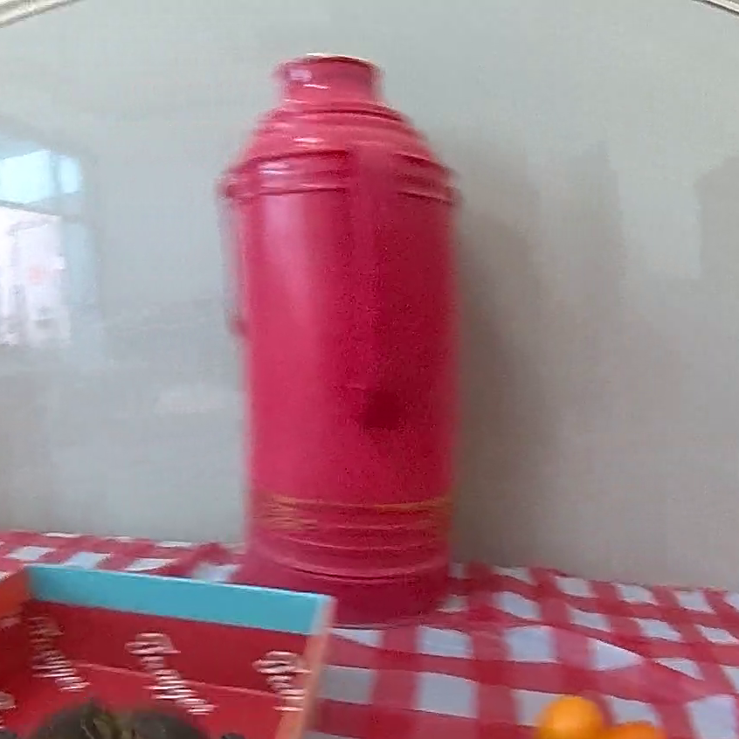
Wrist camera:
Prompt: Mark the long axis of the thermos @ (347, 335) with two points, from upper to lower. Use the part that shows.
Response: (320, 55) and (342, 621)

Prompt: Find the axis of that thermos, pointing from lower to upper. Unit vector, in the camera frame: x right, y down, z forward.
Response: [0.01, -0.99, -0.10]

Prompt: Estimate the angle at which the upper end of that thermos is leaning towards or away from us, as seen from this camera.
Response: 3 degrees towards.

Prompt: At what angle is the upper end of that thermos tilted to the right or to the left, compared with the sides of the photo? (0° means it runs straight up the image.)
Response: 2 degrees left.

